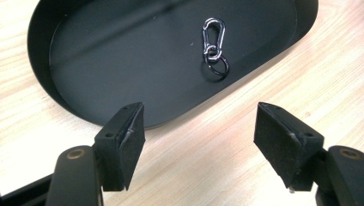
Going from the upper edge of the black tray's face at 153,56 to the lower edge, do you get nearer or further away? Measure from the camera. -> Nearer
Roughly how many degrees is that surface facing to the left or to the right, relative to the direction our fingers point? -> 12° to the right
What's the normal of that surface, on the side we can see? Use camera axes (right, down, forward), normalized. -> x=0.18, y=-0.22, z=-0.96
